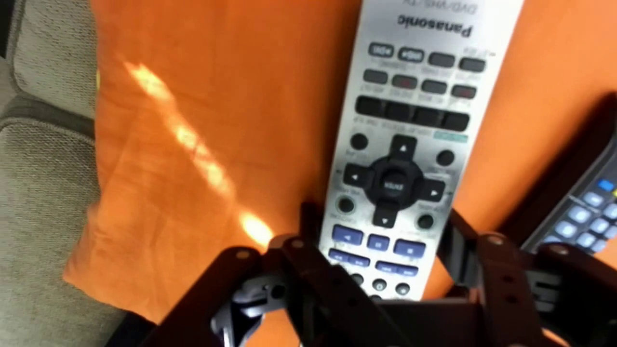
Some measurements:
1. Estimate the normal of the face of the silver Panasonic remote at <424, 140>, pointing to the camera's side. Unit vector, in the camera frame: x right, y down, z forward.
x=-0.12, y=0.33, z=-0.94
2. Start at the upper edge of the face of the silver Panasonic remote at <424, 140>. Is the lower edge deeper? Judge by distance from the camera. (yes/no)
Yes
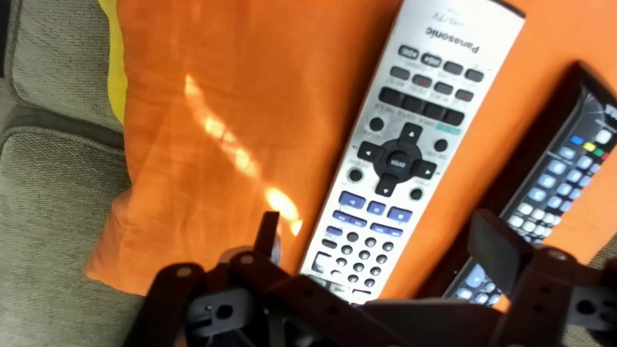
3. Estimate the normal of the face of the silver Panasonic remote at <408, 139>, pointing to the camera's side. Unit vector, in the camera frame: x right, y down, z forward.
x=-0.03, y=0.39, z=-0.92
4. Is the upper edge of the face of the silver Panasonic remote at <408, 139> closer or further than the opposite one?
Closer
